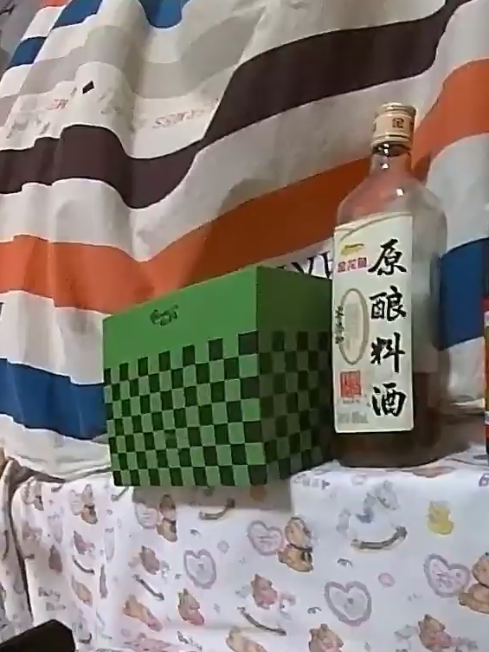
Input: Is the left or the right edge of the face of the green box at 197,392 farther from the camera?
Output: left
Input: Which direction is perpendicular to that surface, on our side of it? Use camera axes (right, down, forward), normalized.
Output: x=-0.66, y=-0.03, z=-0.75
